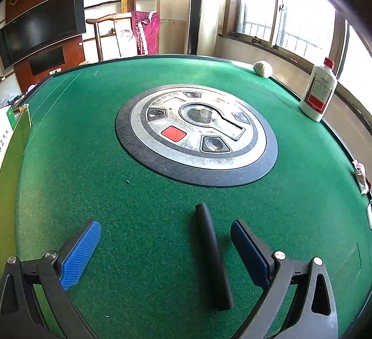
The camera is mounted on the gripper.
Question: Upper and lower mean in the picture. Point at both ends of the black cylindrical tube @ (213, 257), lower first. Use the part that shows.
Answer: (223, 310) and (199, 203)

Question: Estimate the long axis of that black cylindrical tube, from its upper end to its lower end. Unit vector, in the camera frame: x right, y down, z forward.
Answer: [0.22, 0.78, -0.58]

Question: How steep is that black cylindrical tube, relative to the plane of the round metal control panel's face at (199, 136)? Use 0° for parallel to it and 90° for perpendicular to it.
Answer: 0 degrees

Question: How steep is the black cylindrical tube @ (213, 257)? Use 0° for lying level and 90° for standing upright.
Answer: 0 degrees

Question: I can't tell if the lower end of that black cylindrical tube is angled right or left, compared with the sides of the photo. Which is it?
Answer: right

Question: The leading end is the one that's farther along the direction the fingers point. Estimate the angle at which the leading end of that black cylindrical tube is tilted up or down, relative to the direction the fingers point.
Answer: up by 40 degrees

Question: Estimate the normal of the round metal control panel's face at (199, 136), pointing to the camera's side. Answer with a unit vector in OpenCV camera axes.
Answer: [0.12, -0.62, -0.78]

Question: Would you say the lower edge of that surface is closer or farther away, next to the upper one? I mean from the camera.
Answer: closer

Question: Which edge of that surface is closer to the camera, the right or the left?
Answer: left

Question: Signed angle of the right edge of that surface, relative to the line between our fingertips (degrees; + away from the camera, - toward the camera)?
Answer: 0

